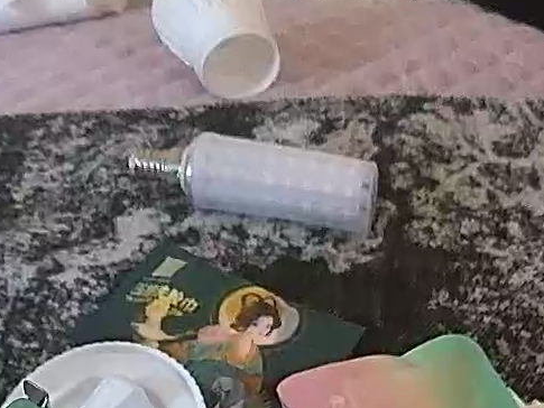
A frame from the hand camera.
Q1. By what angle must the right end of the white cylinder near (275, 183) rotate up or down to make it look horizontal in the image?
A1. Turn it up by 11°

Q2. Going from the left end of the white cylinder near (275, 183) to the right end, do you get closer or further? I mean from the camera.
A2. Closer

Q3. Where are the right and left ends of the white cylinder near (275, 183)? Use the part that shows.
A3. (375, 204) and (175, 166)

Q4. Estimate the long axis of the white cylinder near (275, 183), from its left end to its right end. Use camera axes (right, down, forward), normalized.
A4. (0.96, 0.17, -0.21)

